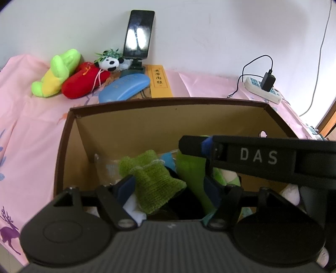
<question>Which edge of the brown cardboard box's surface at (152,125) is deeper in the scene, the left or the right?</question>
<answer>Right.</answer>
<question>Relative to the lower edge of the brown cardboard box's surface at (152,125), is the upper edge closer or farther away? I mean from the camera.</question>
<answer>Closer.</answer>
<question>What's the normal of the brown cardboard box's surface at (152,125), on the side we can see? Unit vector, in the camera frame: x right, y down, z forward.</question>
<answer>(0.31, 0.69, -0.65)</answer>
